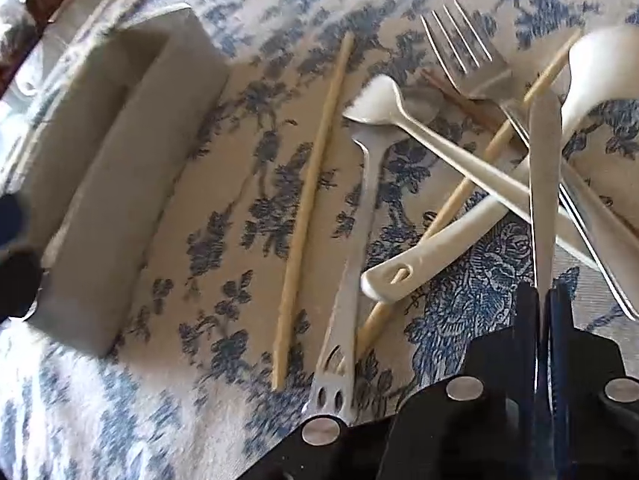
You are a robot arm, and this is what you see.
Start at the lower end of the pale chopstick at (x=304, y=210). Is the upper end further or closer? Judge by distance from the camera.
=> further
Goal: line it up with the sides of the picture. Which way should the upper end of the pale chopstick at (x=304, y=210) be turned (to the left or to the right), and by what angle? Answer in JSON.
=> {"turn": "left", "degrees": 12}
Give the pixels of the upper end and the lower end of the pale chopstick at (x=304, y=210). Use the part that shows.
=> (x=353, y=33) and (x=278, y=391)
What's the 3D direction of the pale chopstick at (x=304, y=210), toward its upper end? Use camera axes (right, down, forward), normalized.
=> x=0.17, y=-0.90, z=0.41
